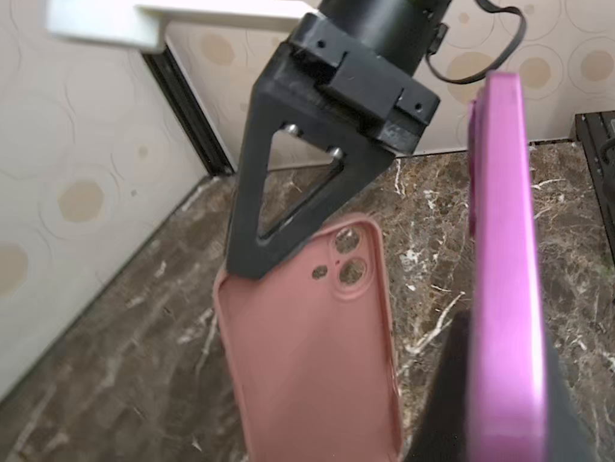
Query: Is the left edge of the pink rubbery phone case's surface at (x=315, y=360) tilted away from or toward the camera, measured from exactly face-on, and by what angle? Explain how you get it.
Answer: Normal (right, down, forward): [0.21, 0.13, -0.97]
Result: 16° toward
